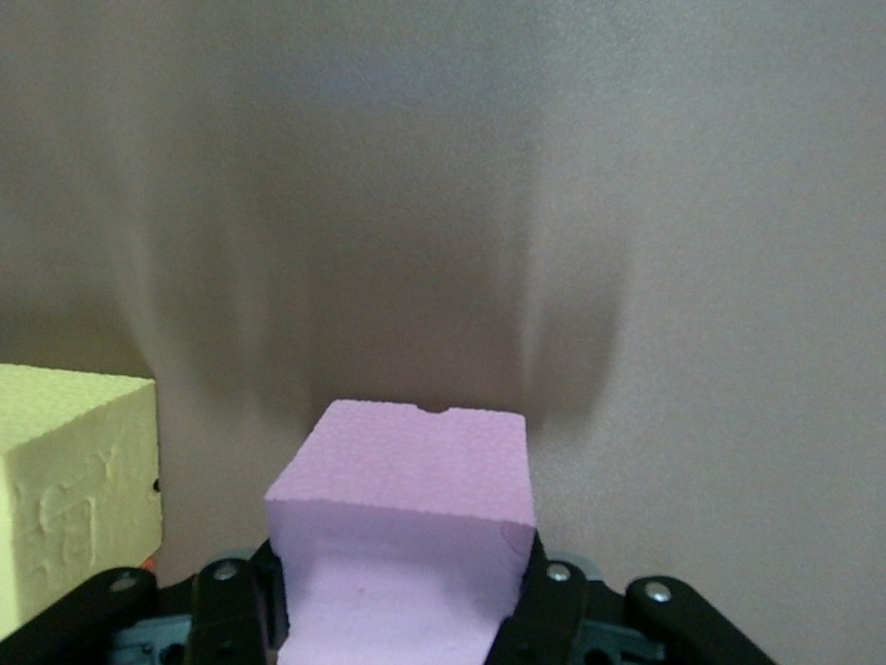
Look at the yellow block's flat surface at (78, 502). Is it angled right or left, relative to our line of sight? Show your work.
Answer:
Normal (right, down, forward): x=0.99, y=0.10, z=-0.07
Result: Right
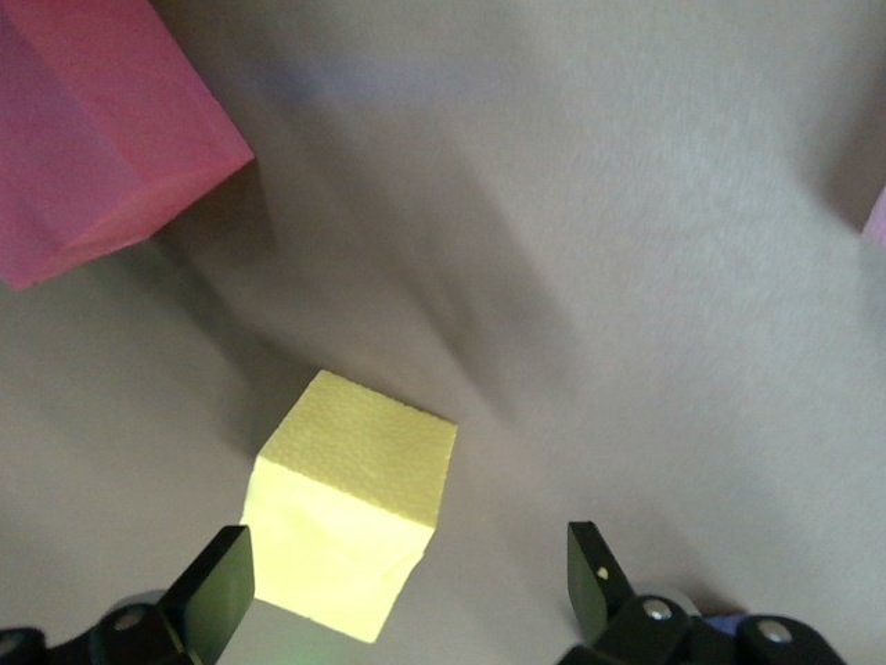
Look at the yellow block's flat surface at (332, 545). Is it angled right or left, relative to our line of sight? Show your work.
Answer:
Normal (right, down, forward): x=-0.15, y=0.38, z=-0.91
Result: Left
